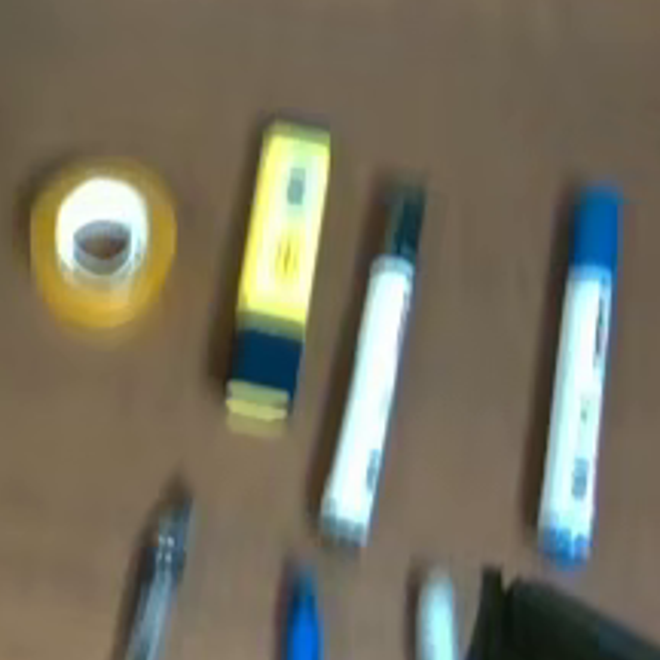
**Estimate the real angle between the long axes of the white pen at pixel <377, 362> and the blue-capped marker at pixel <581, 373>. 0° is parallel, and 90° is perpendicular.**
1°.

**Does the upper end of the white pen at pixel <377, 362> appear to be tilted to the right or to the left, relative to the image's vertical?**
Right.

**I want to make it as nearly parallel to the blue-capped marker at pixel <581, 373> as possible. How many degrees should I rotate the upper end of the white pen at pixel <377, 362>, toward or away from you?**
Turn it toward me by 1°.

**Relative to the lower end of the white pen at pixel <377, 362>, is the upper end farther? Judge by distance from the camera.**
Yes.

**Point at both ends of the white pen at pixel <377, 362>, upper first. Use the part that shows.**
<411, 184> and <341, 541>

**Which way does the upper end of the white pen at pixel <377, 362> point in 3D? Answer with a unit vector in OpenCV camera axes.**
(0.20, -0.90, 0.40)

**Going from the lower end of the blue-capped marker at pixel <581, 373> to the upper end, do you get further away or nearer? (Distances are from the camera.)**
Further away.

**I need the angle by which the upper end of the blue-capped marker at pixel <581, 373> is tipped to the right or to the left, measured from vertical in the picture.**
Right by 7°.

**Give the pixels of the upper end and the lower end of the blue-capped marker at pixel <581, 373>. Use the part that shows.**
<602, 187> and <559, 562>

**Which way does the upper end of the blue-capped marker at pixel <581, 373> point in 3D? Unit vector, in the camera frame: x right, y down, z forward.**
(0.20, -0.90, 0.38)

